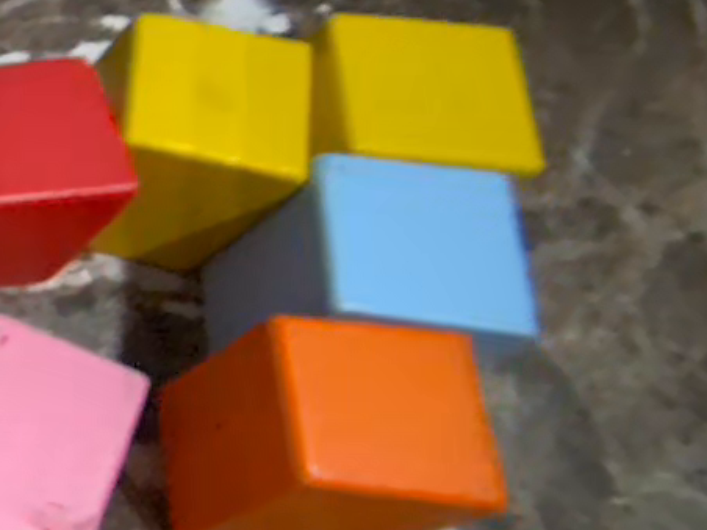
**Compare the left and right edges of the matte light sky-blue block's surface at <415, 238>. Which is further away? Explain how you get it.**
Normal (right, down, forward): x=0.59, y=-0.46, z=-0.66
Result: right

